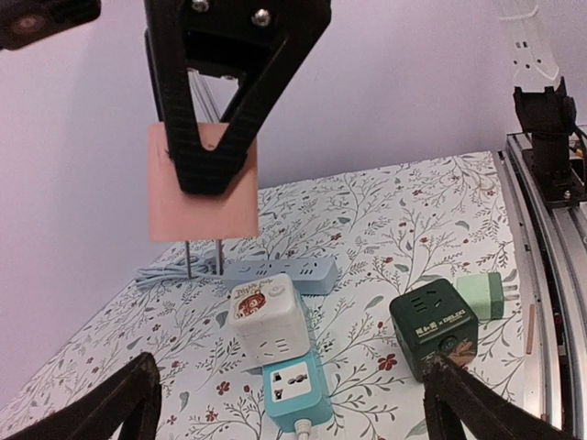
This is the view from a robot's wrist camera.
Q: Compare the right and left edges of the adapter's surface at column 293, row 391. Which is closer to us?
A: the right edge
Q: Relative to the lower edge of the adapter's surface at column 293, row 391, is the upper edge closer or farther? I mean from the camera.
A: farther
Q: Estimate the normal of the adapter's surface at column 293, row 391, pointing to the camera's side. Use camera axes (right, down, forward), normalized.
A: [-0.37, -0.83, -0.41]
